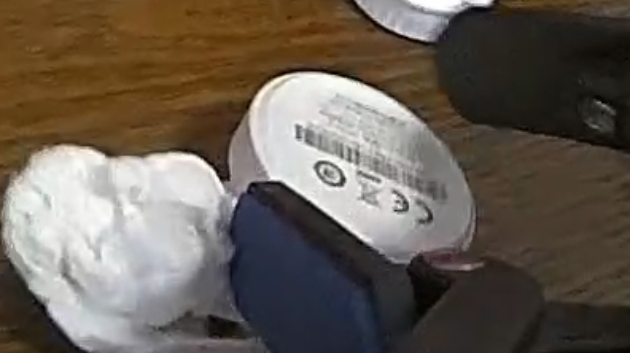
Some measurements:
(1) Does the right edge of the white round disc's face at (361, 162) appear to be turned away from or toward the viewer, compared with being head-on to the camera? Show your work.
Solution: Normal (right, down, forward): [0.41, -0.65, -0.64]
Result: away from the viewer
